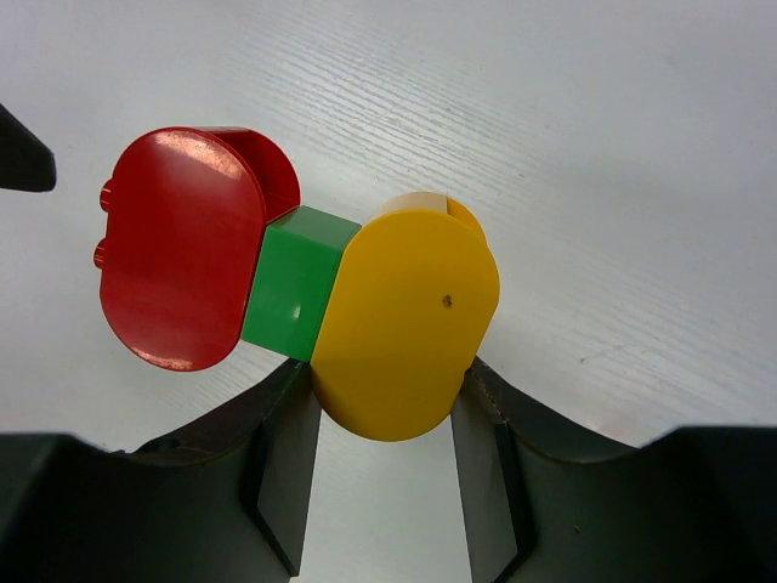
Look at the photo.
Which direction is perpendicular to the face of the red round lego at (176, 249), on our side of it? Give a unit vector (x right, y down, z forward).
(-0.09, 0.31, -0.95)
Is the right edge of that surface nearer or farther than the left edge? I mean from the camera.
Nearer
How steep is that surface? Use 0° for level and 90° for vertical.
20°
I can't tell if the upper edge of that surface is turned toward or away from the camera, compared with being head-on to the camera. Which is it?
Toward the camera
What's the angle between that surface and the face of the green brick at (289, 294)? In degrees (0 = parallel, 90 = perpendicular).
1°
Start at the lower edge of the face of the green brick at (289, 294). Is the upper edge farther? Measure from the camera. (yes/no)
No
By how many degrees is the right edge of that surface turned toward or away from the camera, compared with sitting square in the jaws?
4° toward the camera
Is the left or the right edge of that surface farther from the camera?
The left edge
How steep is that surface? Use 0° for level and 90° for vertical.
20°
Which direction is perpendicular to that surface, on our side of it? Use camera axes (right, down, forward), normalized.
(-0.08, 0.30, -0.95)
